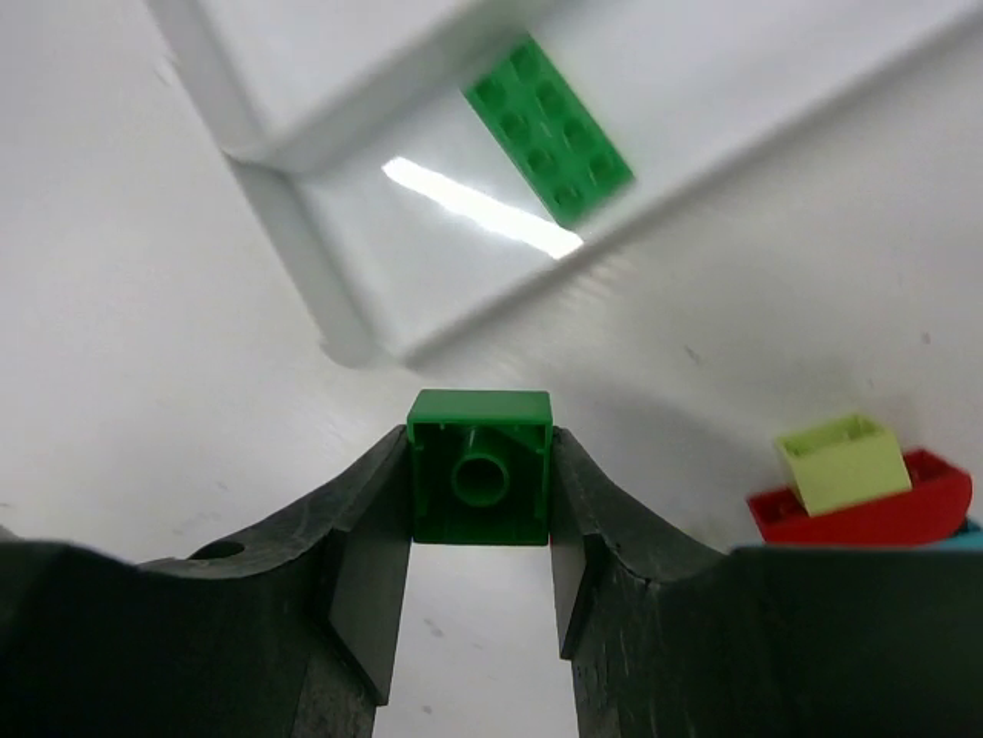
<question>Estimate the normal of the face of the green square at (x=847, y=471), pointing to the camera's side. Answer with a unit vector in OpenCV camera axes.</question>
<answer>[-0.24, 0.12, -0.96]</answer>
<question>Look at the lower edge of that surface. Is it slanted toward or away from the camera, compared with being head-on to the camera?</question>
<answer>away</answer>
